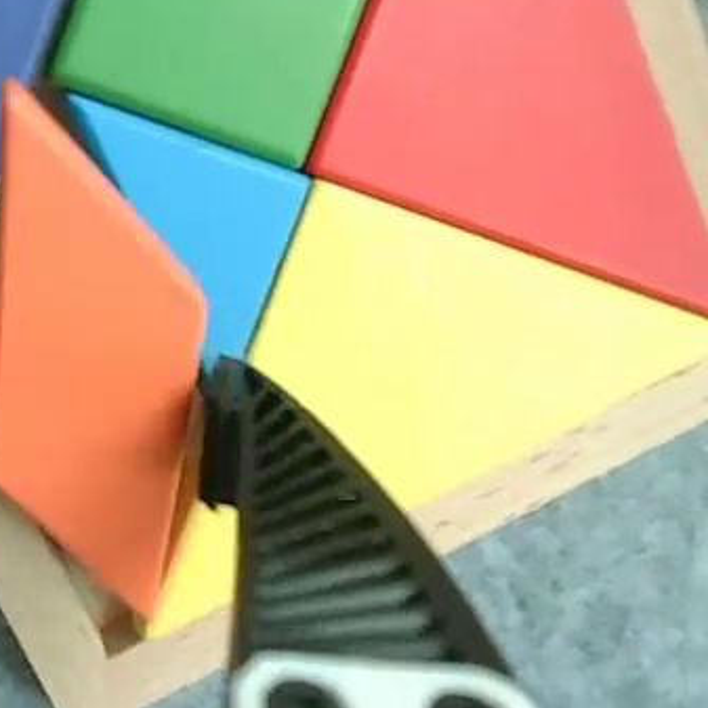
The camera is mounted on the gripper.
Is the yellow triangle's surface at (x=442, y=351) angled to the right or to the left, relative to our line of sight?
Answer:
Right
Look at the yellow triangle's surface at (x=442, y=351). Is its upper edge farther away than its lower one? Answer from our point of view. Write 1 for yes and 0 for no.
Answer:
0
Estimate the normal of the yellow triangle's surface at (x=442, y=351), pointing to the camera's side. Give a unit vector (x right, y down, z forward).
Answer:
x=0.41, y=0.27, z=-0.87
